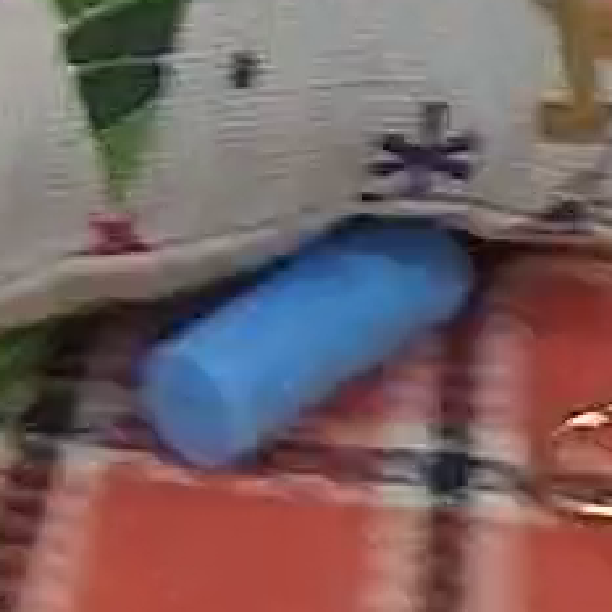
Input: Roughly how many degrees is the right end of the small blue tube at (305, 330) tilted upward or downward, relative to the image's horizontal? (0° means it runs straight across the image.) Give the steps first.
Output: Ends: right (460, 232); left (154, 432)
Result: 33 deg up.
